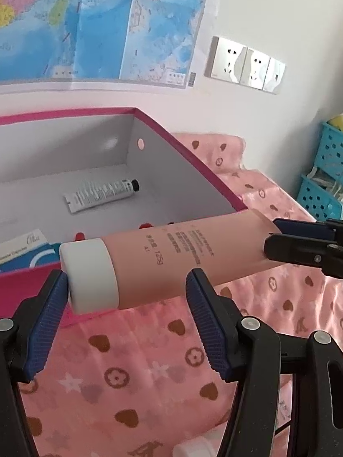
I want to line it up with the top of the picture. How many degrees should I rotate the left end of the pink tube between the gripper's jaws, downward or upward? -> Turn it upward by 15°
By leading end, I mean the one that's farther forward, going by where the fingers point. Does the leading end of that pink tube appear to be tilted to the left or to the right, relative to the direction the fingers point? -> To the right
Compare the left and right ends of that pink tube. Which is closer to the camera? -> The left end
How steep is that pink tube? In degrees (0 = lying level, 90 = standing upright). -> 3°
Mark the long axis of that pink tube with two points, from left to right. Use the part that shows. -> x=64, y=284 and x=278, y=228
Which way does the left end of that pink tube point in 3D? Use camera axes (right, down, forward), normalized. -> x=-0.83, y=0.15, z=-0.54
